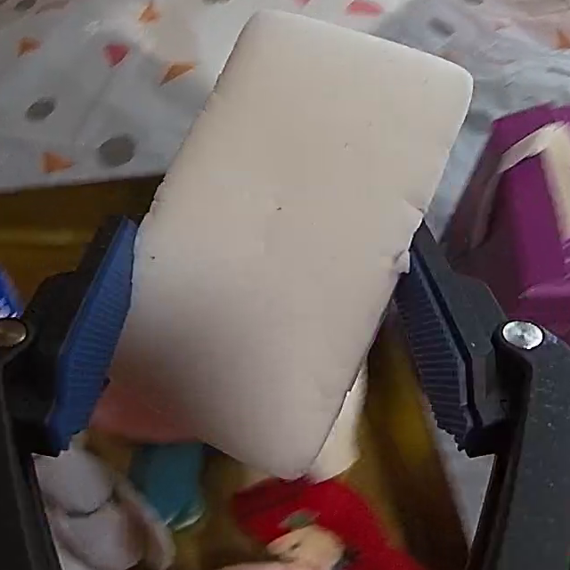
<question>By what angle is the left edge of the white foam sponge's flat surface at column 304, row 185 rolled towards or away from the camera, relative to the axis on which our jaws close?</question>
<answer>10° away.</answer>
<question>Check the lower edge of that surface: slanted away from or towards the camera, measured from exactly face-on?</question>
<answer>Towards.</answer>
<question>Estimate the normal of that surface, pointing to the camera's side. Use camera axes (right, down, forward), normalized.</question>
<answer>[-0.11, -0.12, -0.99]</answer>
